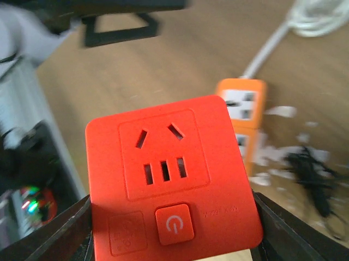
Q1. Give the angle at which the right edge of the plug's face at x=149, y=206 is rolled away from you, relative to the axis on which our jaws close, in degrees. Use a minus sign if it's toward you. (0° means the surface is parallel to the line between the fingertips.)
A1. -2

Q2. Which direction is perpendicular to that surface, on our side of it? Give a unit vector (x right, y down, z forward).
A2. x=-0.06, y=-0.29, z=-0.96

